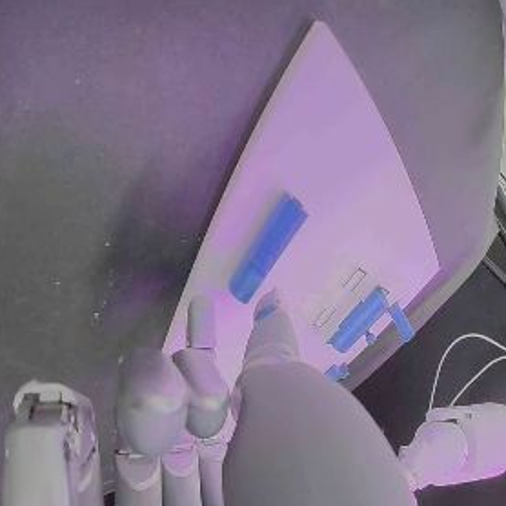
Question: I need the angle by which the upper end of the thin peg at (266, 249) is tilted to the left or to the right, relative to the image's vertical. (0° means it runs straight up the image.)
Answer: Right by 32 deg

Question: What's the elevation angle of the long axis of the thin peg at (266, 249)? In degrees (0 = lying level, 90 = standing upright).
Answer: 4 deg

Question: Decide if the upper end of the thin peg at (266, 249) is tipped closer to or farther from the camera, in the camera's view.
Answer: Closer

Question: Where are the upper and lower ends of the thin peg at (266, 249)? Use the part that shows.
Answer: (297, 201) and (236, 297)

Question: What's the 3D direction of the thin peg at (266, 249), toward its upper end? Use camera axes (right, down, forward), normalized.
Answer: (0.58, -0.77, -0.26)

